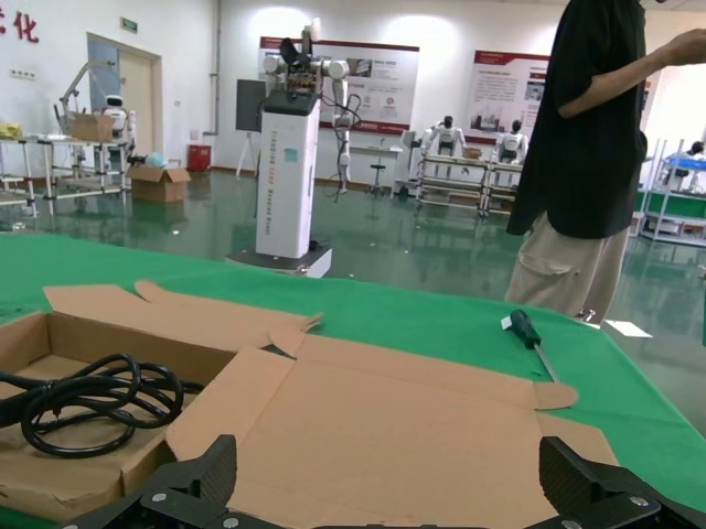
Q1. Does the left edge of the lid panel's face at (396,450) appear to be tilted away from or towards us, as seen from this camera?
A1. towards us

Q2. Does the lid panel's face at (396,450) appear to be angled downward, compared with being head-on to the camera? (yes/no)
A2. no

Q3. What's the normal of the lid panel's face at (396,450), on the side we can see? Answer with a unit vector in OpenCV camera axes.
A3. x=0.14, y=-0.93, z=-0.33

